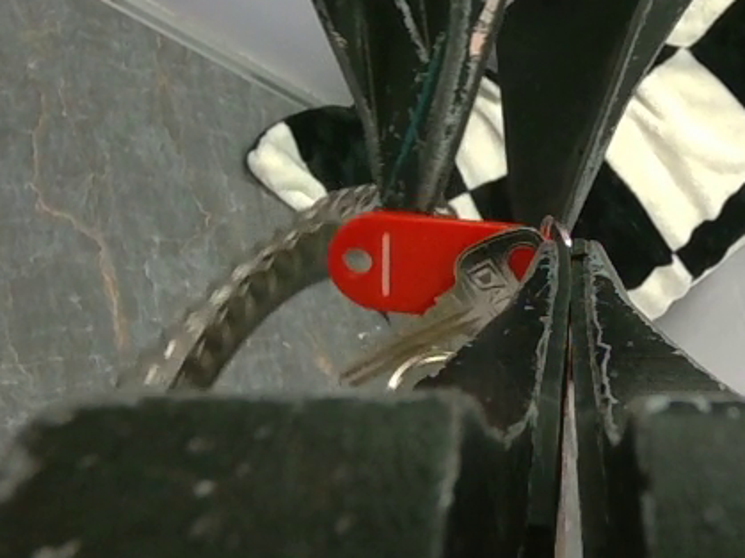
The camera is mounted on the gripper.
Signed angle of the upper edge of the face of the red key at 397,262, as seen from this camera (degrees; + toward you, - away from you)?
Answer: 17
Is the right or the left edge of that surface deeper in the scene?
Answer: Left
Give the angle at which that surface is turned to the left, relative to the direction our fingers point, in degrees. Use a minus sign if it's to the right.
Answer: 4
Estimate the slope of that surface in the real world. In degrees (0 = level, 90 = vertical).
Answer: 76 degrees
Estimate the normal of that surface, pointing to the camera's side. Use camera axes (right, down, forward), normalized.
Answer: x=-0.30, y=0.30, z=-0.90
